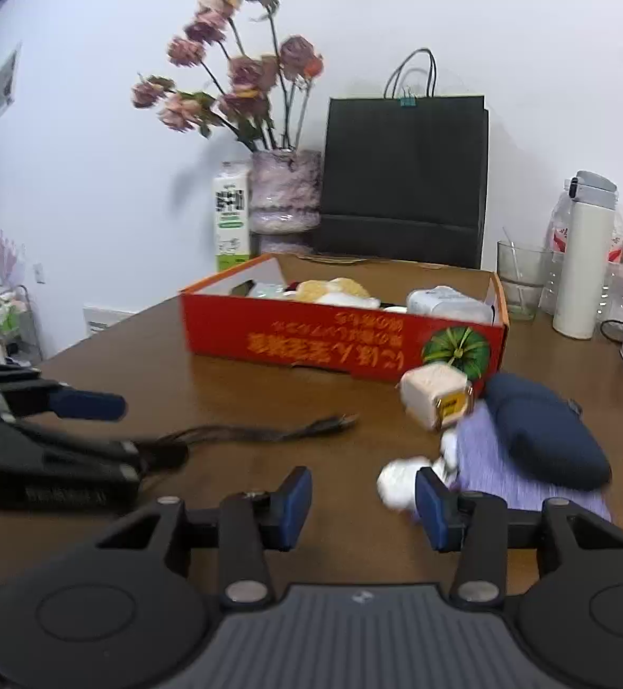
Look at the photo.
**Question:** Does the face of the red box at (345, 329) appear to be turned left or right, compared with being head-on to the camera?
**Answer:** left

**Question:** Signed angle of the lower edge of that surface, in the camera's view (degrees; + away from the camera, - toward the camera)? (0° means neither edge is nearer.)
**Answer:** 25

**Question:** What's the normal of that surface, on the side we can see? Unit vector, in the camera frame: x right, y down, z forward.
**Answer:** [-0.36, 0.44, -0.82]

